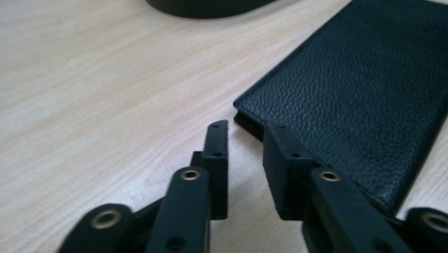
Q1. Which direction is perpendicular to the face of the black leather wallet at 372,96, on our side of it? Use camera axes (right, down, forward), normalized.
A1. (-0.04, -0.55, -0.84)

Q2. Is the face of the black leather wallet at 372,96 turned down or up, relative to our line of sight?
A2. Up.

